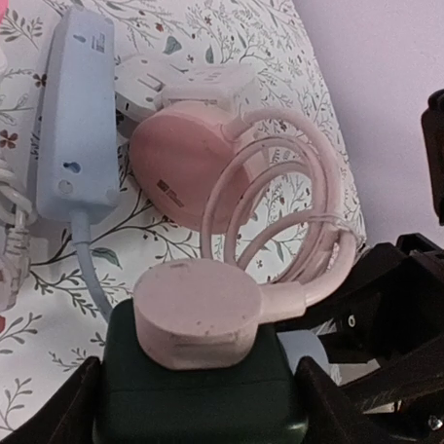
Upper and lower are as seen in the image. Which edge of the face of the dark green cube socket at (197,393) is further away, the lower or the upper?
Upper
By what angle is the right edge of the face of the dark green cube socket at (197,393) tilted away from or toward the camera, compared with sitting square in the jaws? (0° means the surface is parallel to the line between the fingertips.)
4° away
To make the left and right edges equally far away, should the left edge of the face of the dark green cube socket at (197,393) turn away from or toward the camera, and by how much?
Turn it 4° away from the camera
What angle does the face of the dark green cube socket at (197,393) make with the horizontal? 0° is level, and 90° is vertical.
57°
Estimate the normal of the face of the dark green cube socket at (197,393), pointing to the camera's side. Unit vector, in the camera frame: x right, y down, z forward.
x=0.11, y=-0.83, z=-0.54
